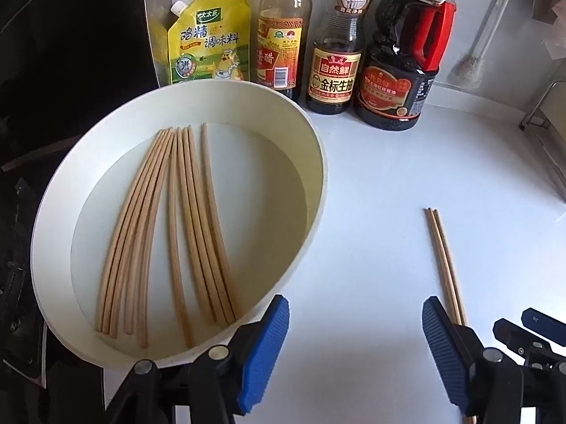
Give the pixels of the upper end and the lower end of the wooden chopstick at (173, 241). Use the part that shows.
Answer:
(176, 134) and (188, 348)
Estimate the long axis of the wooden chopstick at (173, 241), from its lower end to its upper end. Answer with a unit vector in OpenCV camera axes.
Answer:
(-0.24, -0.81, 0.54)
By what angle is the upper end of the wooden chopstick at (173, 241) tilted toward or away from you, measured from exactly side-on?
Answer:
36 degrees away from me
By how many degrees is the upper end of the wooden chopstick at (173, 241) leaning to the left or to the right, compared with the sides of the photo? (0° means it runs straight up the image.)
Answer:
3 degrees to the left
